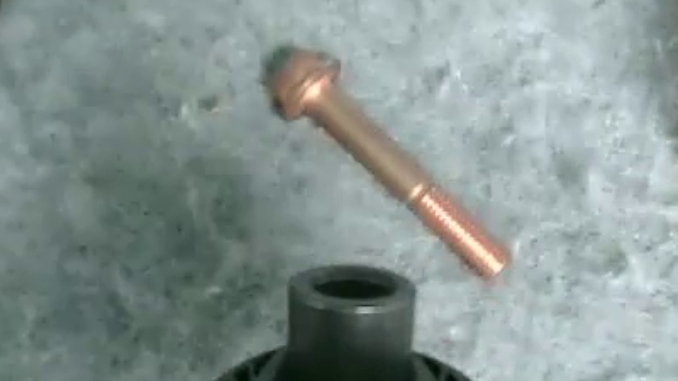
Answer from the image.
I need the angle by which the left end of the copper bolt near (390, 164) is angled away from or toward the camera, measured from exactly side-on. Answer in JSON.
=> {"direction": "away", "degrees": 4}
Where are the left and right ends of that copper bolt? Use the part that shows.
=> (276, 53) and (500, 271)
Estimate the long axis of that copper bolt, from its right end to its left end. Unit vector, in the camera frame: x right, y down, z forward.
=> (-0.71, -0.70, 0.09)
